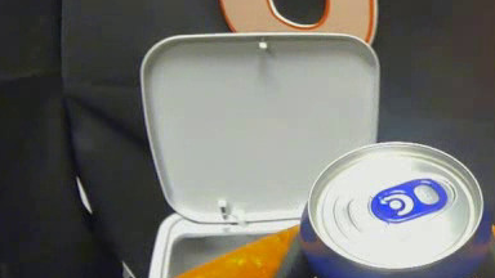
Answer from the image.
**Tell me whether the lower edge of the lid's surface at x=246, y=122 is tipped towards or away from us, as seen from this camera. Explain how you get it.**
Normal (right, down, forward): x=0.11, y=0.49, z=-0.86
Result: away

